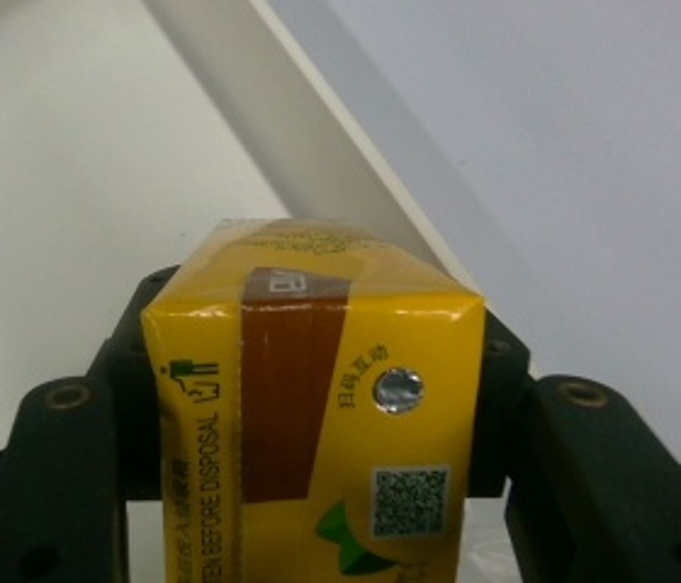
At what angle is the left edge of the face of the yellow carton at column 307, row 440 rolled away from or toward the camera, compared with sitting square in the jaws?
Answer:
1° away from the camera.
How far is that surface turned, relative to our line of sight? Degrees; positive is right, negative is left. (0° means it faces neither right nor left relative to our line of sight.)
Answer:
4
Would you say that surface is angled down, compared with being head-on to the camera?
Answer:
Yes.
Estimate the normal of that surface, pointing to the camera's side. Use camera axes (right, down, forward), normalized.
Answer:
[0.13, 0.19, -0.97]
